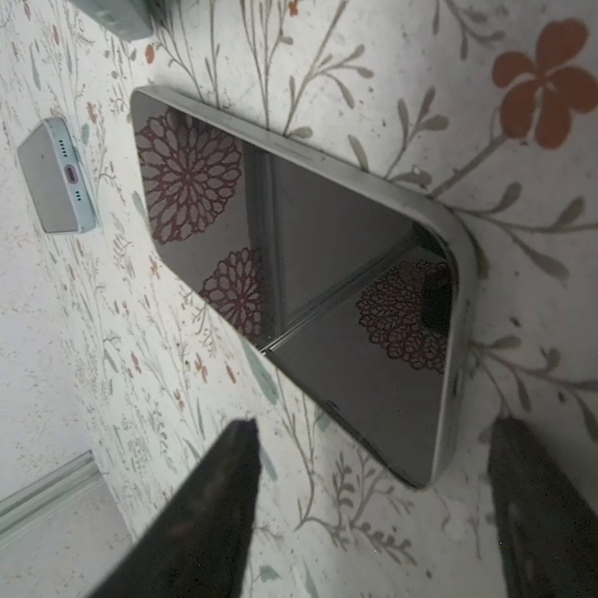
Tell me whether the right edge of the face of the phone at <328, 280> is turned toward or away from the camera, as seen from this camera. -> Toward
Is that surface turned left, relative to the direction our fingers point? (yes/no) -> Yes
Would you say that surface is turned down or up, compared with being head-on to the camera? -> Down
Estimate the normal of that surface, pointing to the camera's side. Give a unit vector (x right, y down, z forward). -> x=-0.79, y=0.39, z=-0.48
